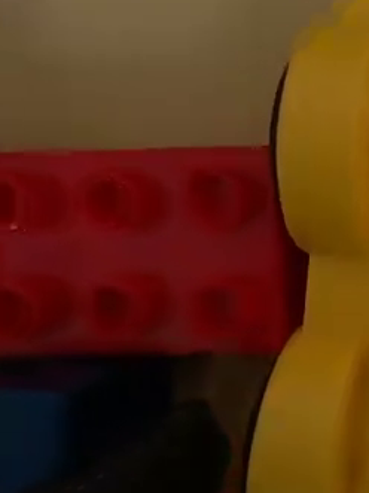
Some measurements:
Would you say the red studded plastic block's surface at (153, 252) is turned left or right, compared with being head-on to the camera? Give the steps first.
Normal (right, down, forward): x=-0.42, y=0.04, z=-0.91
Result: left
